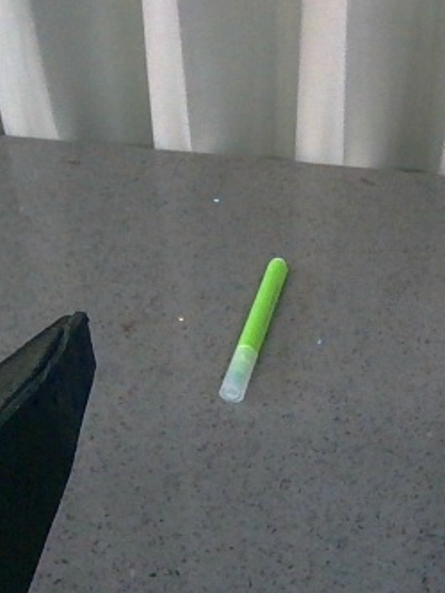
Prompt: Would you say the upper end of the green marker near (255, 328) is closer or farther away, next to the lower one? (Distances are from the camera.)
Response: Farther away

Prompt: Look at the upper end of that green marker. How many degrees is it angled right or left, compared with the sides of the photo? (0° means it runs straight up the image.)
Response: 21° right

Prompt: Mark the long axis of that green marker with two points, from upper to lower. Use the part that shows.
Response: (281, 258) and (228, 401)

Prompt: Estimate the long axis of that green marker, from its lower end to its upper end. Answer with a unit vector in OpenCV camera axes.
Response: [0.29, -0.64, 0.71]

